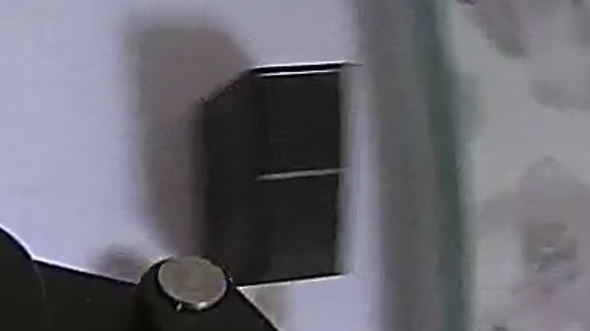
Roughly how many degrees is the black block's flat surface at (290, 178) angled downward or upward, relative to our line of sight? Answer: Up by 4°
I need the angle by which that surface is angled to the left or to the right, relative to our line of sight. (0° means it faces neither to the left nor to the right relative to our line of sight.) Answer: Right by 26°
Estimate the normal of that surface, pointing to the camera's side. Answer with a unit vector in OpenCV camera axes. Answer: [0.43, -0.07, -0.90]
